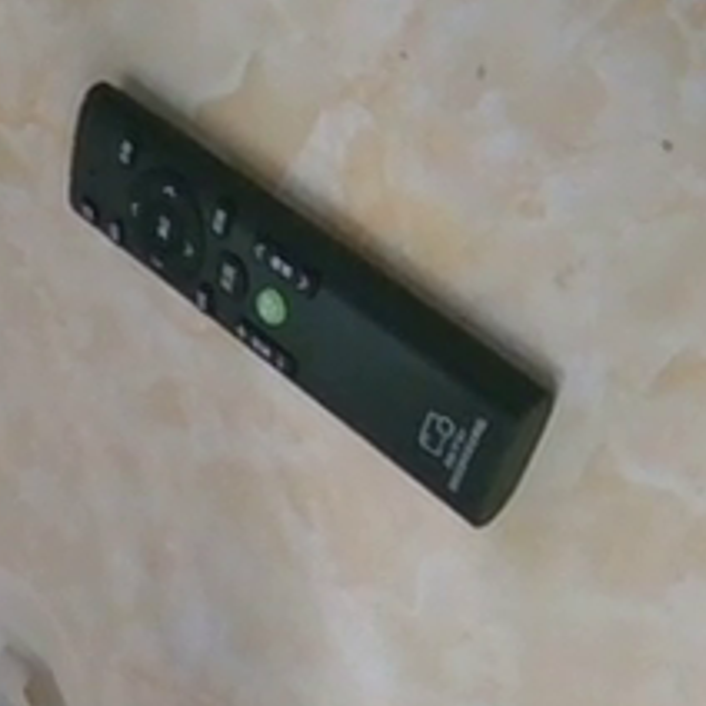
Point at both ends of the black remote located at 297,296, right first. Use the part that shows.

534,465 and 63,130

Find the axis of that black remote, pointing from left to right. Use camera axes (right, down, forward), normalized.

(0.72, 0.53, -0.44)

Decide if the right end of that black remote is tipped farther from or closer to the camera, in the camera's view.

closer

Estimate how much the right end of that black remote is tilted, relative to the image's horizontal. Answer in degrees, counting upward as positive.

-35

